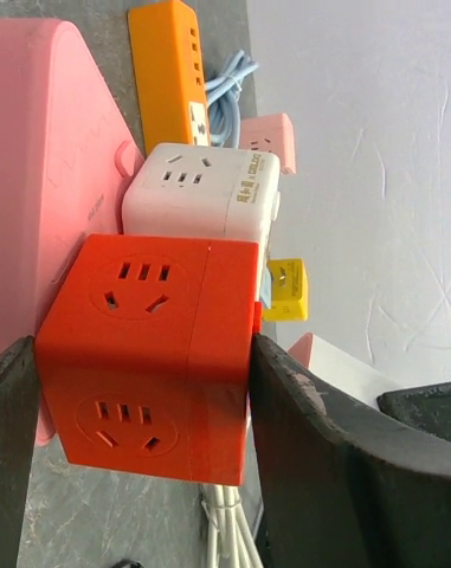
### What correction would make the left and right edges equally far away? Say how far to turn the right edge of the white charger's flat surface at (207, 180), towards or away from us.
Turn it 1° towards us

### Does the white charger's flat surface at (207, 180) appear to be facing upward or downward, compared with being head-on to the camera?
Up

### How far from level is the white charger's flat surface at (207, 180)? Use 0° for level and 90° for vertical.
75°

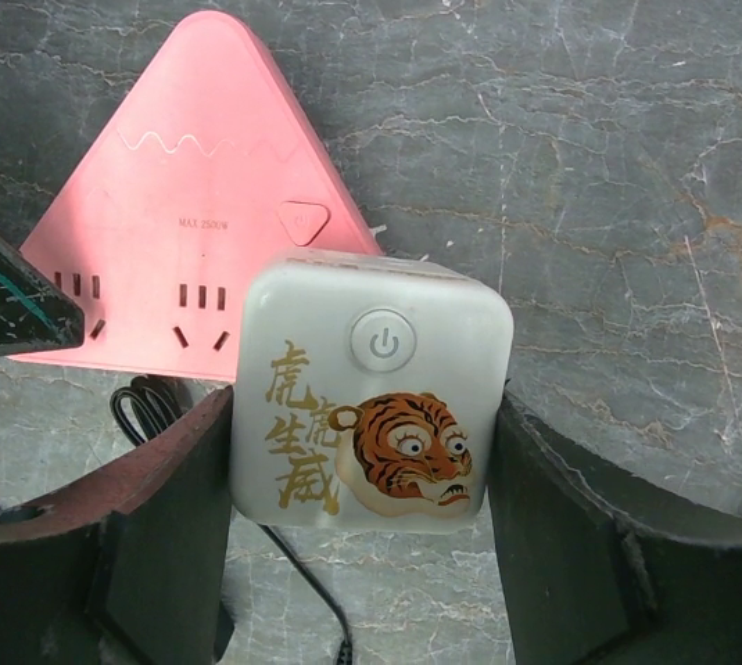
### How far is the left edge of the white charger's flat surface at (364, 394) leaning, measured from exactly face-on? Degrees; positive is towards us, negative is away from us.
3

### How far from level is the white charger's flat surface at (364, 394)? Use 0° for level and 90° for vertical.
4°

